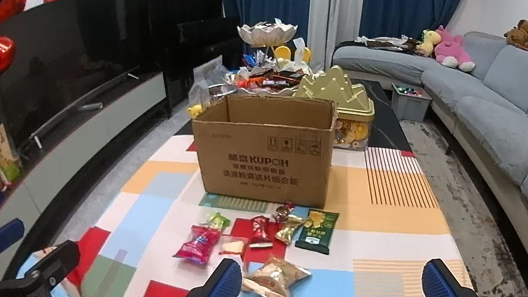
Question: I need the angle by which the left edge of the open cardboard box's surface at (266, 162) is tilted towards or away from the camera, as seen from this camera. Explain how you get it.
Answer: Normal (right, down, forward): x=-0.30, y=0.49, z=-0.82
Result: Away from the camera by 20°.

